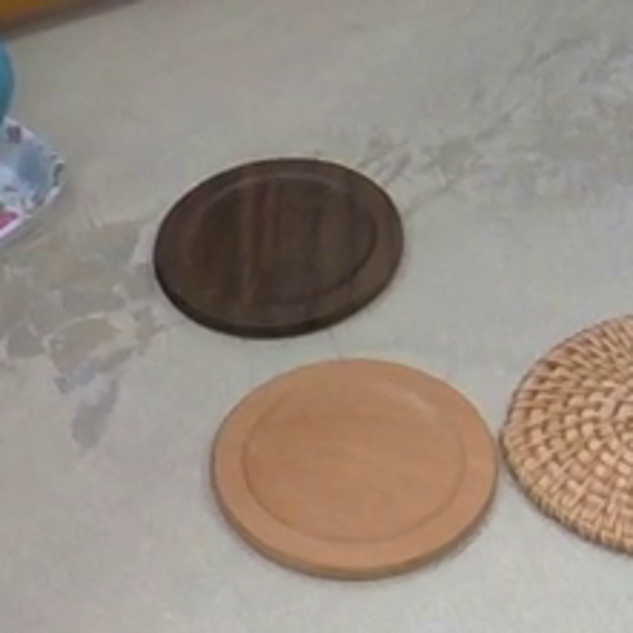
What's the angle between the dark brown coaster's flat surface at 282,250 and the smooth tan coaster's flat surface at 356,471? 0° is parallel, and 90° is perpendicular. 1°
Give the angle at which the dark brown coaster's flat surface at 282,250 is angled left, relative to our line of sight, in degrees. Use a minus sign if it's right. -3
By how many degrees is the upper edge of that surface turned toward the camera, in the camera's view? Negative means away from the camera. -46
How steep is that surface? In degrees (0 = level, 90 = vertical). 0°
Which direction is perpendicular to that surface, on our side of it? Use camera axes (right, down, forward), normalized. (0.07, -0.68, -0.73)
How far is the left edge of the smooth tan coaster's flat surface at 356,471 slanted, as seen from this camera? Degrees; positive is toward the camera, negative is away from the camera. 7
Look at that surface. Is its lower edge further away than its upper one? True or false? false
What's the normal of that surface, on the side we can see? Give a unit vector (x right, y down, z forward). (0.06, -0.68, -0.73)
